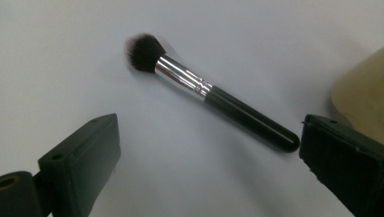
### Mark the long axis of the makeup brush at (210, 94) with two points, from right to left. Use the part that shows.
(297, 148) and (126, 42)

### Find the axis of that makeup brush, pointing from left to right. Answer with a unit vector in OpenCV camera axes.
x=0.83, y=0.53, z=-0.16

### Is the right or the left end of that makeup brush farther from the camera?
left

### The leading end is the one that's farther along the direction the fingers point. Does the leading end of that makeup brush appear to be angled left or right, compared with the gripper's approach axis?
left

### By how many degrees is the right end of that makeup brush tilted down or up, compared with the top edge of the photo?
down by 32°

